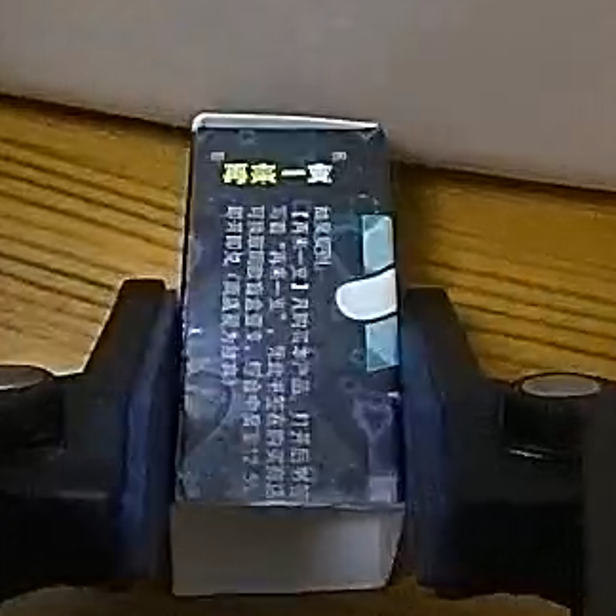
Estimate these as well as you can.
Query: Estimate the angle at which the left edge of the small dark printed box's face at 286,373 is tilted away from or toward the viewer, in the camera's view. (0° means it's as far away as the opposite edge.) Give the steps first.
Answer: Normal (right, down, forward): x=0.04, y=-0.59, z=-0.80
Result: toward the viewer by 2 degrees
